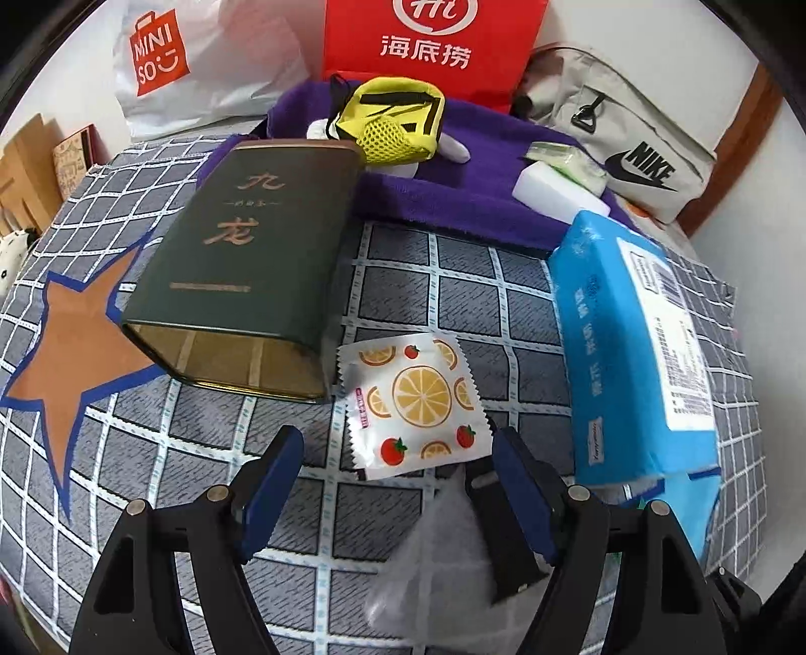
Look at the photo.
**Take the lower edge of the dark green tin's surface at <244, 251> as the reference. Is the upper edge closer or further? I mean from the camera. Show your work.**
Normal (right, down, forward): [0.17, -0.50, -0.85]
Result: Further.

